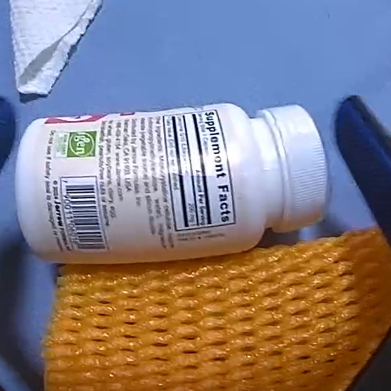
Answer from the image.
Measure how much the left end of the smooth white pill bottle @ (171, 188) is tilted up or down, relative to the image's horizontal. 6 degrees down.
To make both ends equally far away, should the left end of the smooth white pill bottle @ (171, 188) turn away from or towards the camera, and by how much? Turn it 1 degree away from the camera.
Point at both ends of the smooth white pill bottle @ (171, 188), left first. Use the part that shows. (15, 195) and (325, 160)
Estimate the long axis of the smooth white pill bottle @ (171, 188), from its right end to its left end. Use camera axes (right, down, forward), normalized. [-0.99, 0.13, -0.07]
